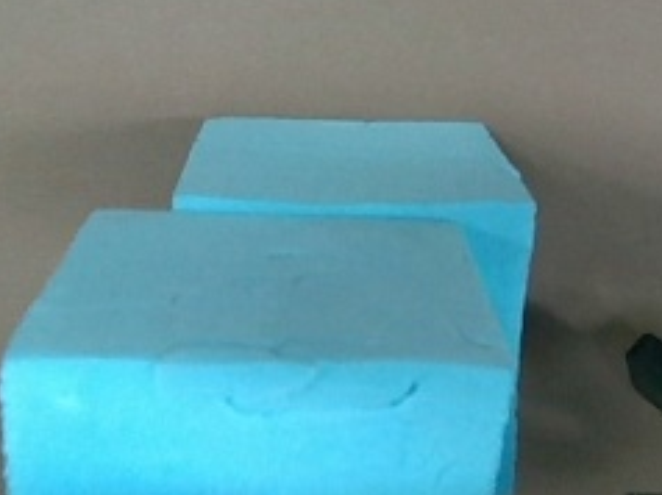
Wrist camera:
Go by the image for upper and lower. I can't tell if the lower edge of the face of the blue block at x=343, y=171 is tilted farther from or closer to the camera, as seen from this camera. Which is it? closer to the camera
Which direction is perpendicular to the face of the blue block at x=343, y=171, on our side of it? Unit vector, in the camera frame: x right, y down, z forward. x=0.05, y=-0.93, z=-0.36
